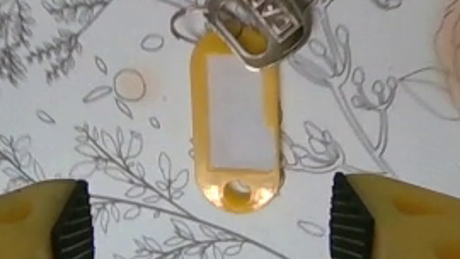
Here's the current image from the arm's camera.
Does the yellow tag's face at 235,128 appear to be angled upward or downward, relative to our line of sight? Down
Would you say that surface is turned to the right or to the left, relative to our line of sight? Left
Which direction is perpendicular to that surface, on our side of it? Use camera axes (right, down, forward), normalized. [-0.23, 0.35, -0.91]
